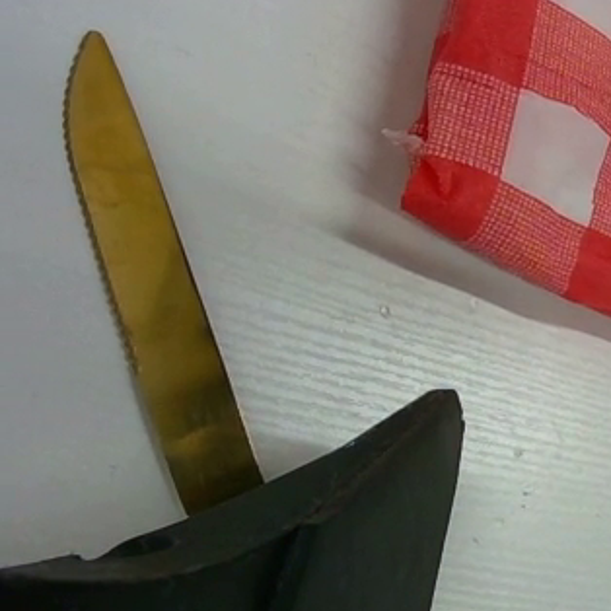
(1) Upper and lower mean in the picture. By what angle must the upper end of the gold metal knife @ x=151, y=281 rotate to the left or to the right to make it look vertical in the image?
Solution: turn it right by 16°
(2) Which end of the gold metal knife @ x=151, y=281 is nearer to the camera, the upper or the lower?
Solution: lower
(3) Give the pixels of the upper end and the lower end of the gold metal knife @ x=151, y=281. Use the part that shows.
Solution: x=77, y=32 and x=217, y=504
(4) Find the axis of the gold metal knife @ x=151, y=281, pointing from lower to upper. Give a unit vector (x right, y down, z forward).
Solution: (-0.26, -0.95, 0.17)
